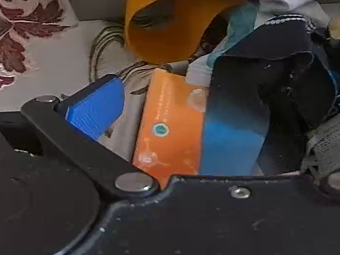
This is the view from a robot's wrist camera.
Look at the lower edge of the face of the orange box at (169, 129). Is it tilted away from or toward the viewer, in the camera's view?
toward

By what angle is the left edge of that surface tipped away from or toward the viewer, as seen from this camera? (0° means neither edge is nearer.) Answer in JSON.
{"direction": "toward", "degrees": 7}

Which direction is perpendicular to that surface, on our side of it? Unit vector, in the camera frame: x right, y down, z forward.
[0.11, -0.51, -0.85]

